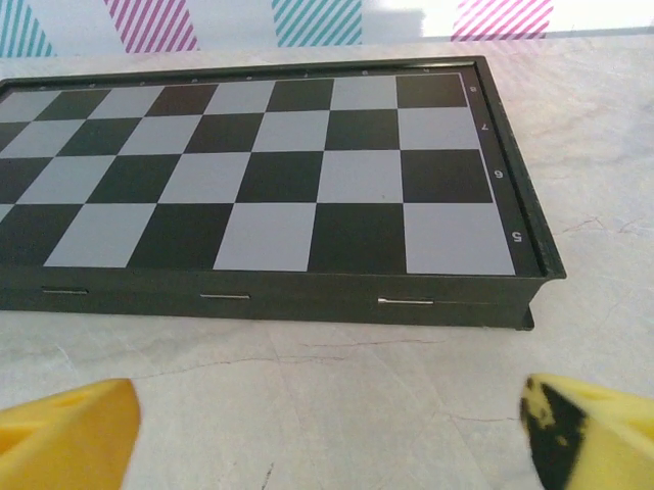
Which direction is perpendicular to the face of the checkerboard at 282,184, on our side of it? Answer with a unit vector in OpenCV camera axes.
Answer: x=-0.08, y=-0.64, z=-0.76
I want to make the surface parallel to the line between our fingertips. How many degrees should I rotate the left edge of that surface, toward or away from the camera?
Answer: turn it 4° toward the camera
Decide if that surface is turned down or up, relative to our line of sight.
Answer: up
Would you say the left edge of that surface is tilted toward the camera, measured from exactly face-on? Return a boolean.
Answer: false
